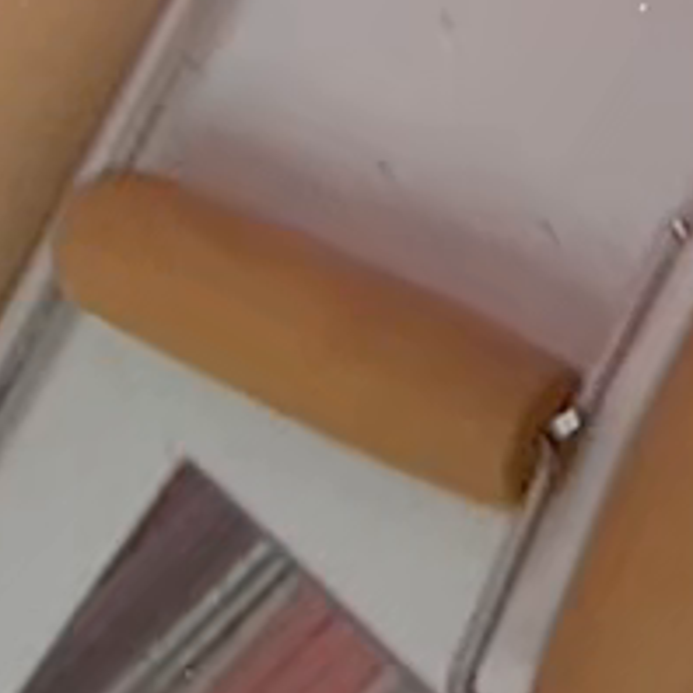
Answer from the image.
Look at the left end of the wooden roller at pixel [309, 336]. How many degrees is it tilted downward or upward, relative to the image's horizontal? 26° up
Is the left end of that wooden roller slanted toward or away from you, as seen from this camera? Away
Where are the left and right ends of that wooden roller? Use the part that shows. [61, 213] and [551, 455]
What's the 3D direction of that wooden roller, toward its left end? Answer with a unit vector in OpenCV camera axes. [-0.73, -0.35, 0.59]
